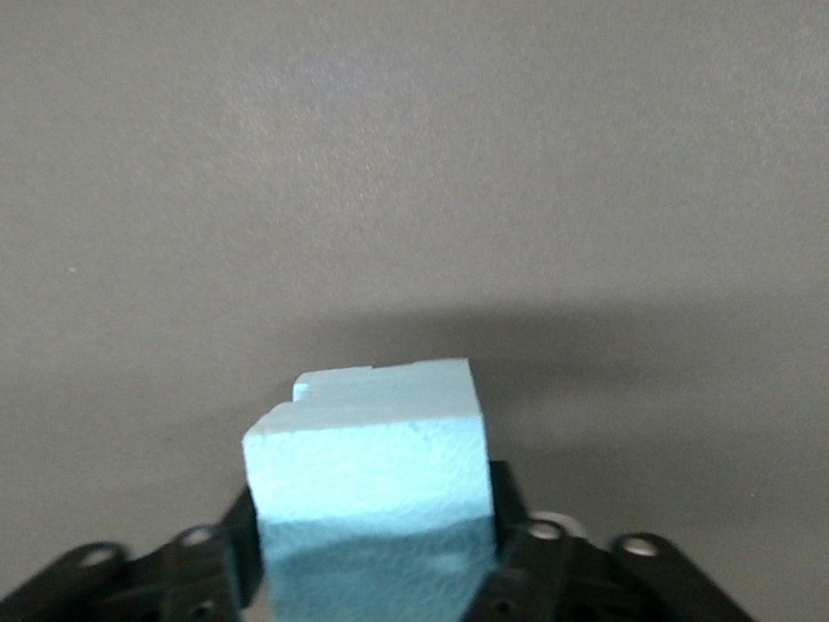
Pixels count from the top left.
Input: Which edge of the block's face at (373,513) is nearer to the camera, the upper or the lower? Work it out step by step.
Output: Normal (right, down, forward): (-0.02, 0.07, -1.00)
Result: upper
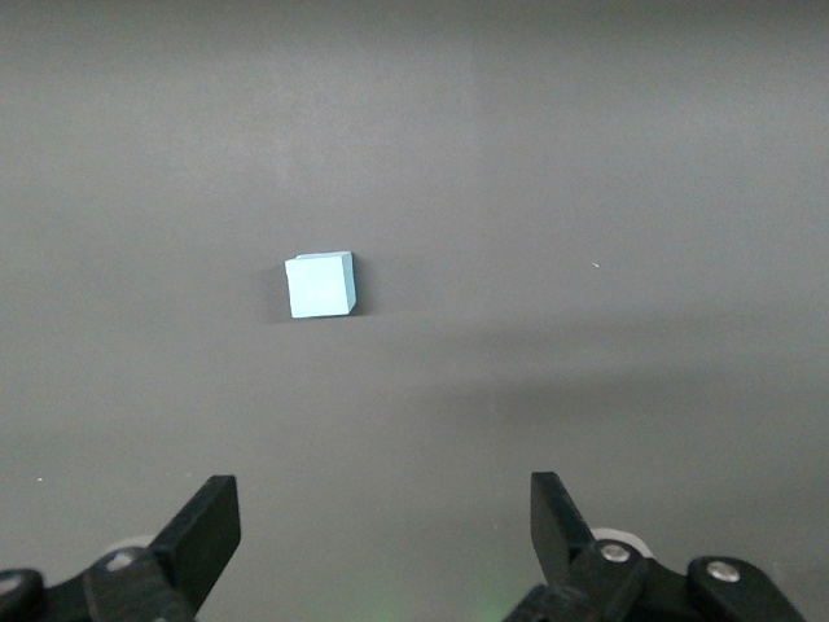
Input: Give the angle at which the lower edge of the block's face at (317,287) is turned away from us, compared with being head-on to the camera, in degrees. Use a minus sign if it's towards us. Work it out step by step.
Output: Normal (right, down, forward): (0.00, 0.18, -0.98)
Result: 8
